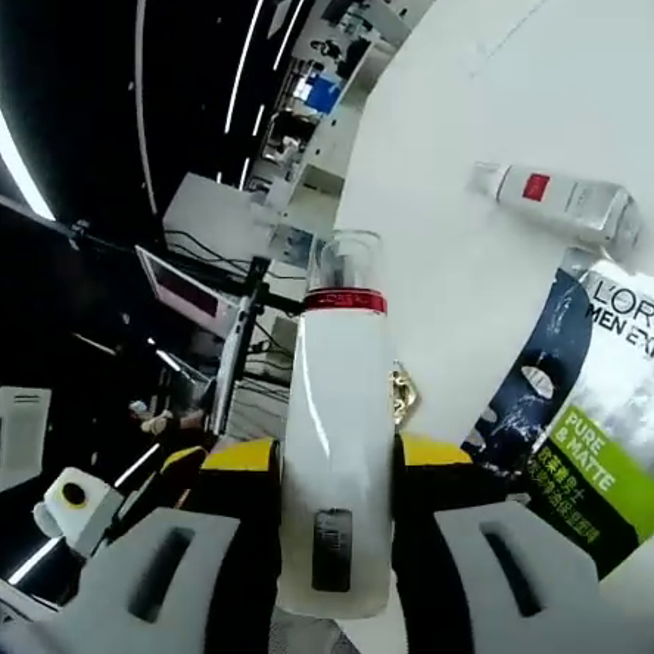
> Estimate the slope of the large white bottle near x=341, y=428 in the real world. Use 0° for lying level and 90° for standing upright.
5°
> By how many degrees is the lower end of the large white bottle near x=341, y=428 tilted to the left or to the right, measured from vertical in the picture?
left by 2°
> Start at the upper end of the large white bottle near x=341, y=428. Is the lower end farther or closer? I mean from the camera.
closer
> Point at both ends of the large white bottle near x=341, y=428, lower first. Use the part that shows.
x=334, y=617 and x=346, y=232
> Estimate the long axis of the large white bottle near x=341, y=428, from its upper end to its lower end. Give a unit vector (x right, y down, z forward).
(-0.05, 0.88, -0.47)
